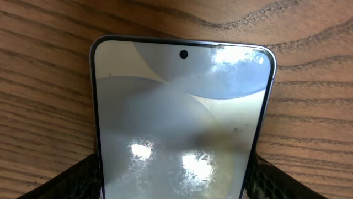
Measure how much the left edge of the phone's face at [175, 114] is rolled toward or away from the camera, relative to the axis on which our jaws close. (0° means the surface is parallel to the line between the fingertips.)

away by 1°

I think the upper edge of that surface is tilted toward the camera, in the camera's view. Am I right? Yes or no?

yes

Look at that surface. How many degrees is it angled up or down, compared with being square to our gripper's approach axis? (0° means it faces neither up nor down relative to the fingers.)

up by 9°

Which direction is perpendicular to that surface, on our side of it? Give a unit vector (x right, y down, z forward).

x=-0.03, y=0.29, z=-0.96

